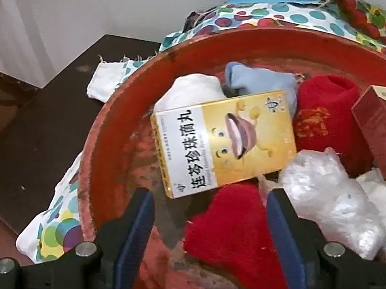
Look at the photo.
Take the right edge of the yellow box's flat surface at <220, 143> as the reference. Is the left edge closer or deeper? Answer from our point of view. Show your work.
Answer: Normal (right, down, forward): (0.23, 0.02, -0.97)
Result: closer
